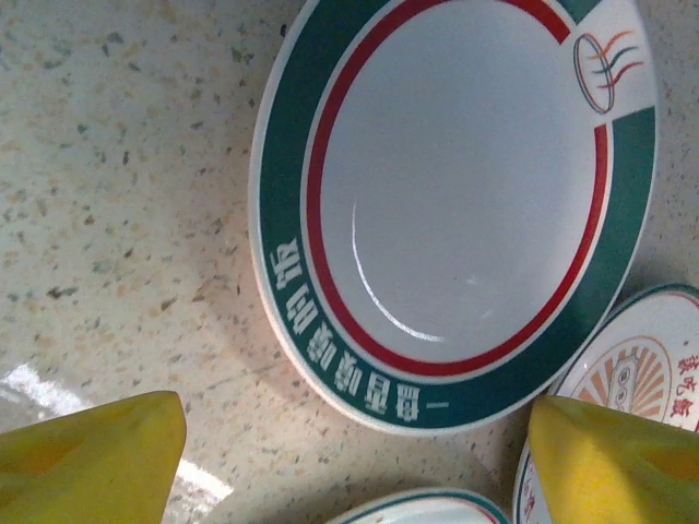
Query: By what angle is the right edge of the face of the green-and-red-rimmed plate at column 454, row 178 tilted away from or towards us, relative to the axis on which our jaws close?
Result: 28 deg away
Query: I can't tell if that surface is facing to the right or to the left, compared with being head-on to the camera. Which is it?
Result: Right
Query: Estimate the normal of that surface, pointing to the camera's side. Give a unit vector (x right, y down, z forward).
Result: [0.45, 0.23, -0.86]
